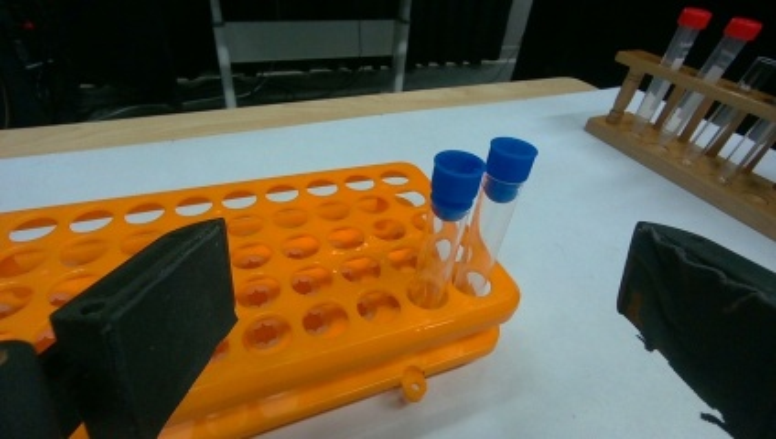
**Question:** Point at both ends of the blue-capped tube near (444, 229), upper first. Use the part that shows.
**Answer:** (465, 152) and (422, 307)

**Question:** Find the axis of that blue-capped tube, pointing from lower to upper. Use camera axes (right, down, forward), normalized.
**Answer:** x=0.09, y=-0.70, z=-0.71

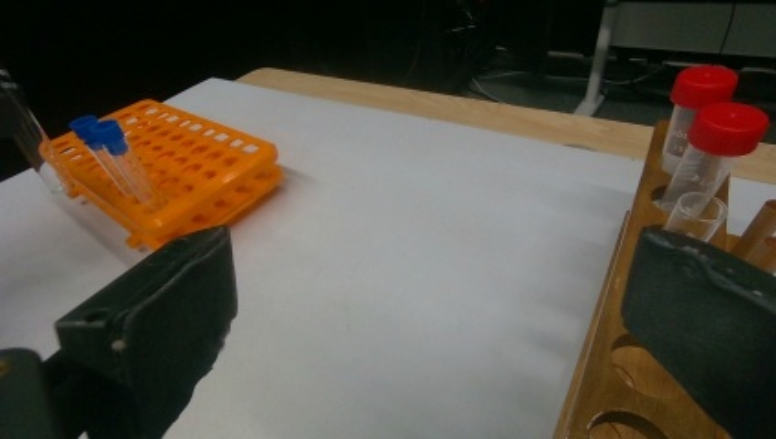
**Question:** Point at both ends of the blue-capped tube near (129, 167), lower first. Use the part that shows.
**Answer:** (155, 209) and (100, 120)

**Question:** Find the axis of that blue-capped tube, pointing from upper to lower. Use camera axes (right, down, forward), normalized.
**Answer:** x=0.02, y=0.68, z=0.73

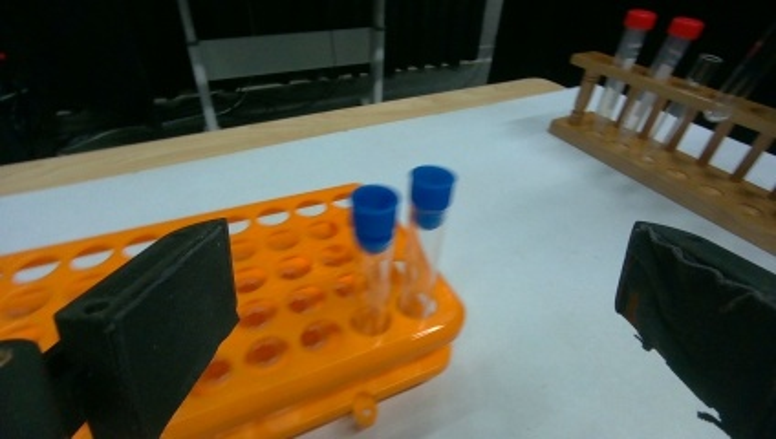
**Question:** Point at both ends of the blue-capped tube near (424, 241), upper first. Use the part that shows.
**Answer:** (433, 165) and (414, 317)

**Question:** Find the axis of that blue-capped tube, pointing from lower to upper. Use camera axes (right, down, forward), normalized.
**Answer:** x=0.03, y=-0.76, z=-0.65

